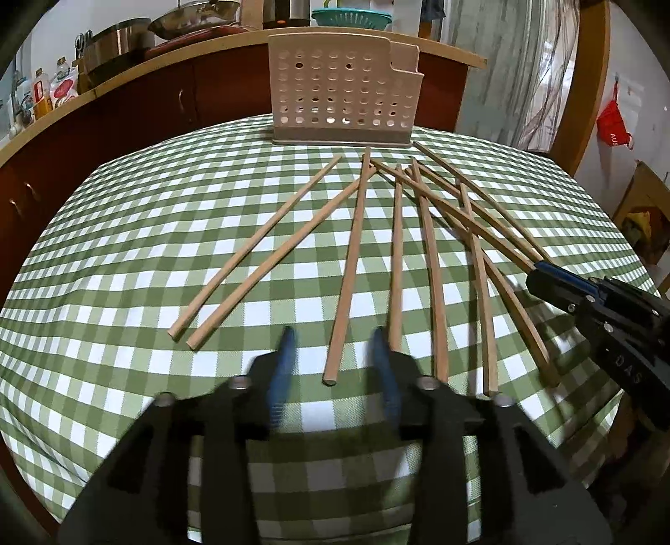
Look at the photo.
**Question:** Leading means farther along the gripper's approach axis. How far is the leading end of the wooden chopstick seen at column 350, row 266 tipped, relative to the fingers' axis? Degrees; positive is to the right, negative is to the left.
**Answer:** 12

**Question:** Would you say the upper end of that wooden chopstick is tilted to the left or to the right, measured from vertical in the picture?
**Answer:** Right.

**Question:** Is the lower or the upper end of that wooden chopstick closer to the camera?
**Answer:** Lower.

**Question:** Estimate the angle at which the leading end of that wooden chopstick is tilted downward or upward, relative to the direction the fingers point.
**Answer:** Up by 34 degrees.

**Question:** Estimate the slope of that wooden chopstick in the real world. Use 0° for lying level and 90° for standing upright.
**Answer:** 1 degree.

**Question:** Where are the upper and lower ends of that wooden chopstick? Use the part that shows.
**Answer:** column 369, row 147 and column 329, row 385

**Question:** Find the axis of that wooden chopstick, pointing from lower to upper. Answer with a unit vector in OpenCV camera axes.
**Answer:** [0.16, -0.75, 0.64]

